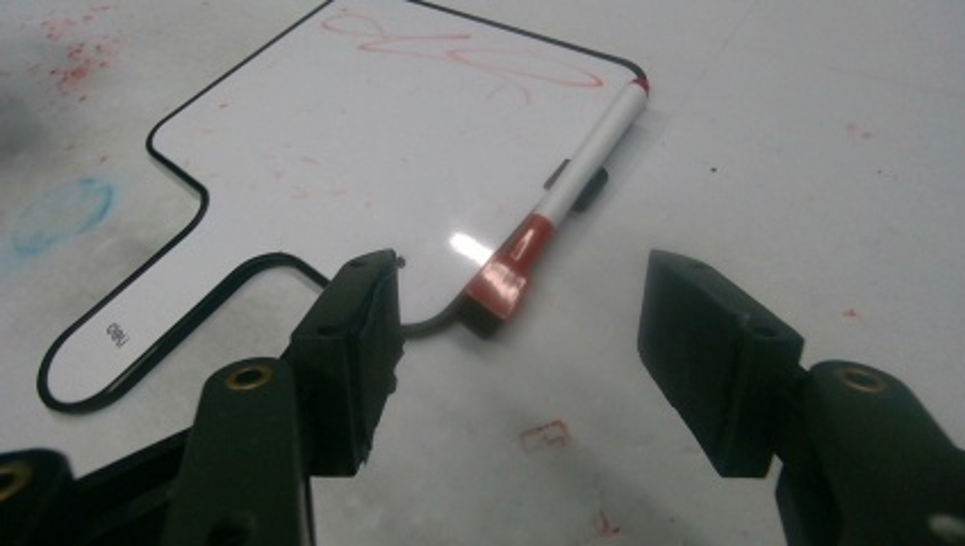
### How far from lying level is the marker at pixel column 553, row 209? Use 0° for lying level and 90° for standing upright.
3 degrees

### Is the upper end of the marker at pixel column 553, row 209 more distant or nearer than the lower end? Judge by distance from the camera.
more distant

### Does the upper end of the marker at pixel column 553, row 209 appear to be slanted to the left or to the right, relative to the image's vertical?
to the right

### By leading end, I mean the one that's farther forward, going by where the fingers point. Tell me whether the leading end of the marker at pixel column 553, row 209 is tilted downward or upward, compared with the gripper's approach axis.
upward

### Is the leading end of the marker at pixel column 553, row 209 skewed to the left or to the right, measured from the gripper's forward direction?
to the right

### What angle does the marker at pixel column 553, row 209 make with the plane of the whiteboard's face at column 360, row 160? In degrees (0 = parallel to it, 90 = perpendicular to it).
3 degrees

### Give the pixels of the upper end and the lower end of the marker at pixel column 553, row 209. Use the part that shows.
column 647, row 79 and column 468, row 325

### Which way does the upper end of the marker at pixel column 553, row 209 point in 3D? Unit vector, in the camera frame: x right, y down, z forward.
x=0.55, y=-0.72, z=0.42

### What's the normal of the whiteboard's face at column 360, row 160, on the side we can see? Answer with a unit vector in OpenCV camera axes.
x=-0.16, y=-0.53, z=-0.83

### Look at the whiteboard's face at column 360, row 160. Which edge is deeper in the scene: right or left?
the left edge

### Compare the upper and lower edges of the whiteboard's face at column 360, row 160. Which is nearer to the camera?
the lower edge

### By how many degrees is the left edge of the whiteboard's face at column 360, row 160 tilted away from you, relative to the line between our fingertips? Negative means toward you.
10

